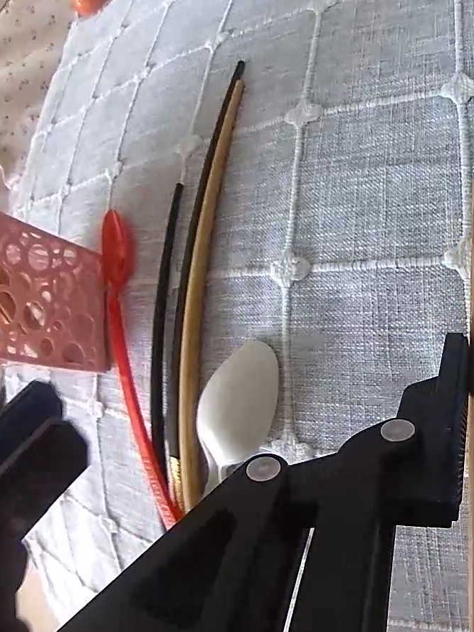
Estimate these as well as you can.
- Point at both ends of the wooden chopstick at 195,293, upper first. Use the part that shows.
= 242,79 and 194,512
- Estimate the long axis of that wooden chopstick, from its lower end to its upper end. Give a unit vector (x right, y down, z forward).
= x=0.11, y=-0.99, z=0.09
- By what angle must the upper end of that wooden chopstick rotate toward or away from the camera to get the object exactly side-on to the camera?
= turn it 9° toward the camera
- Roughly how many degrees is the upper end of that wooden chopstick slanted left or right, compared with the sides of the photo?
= 6° right
